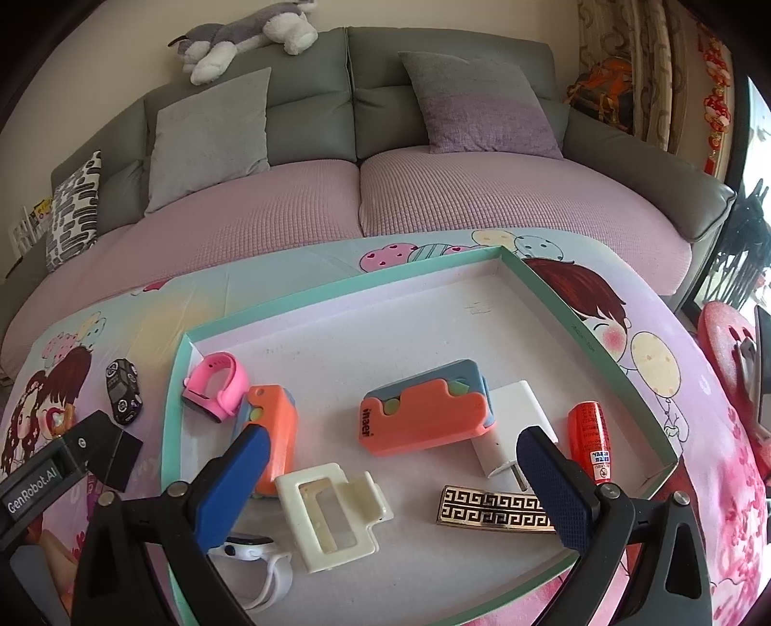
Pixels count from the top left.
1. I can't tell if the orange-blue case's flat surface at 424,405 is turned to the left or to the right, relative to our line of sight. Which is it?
Left
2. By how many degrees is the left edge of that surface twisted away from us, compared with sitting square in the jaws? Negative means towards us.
28
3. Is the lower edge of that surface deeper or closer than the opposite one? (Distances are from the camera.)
Closer
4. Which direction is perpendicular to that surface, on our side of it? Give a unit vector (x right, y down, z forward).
(-0.48, -0.64, -0.59)
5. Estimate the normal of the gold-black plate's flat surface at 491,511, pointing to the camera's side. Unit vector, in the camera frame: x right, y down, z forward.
(-0.10, -0.67, -0.74)
